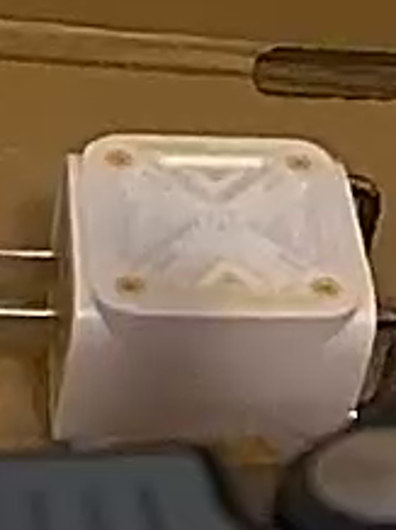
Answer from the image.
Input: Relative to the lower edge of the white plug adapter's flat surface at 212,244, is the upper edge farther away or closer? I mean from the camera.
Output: farther away
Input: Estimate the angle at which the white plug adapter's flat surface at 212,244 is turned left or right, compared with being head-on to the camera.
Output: right by 11°
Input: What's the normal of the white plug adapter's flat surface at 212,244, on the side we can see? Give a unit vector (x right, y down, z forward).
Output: [0.13, -0.67, -0.73]
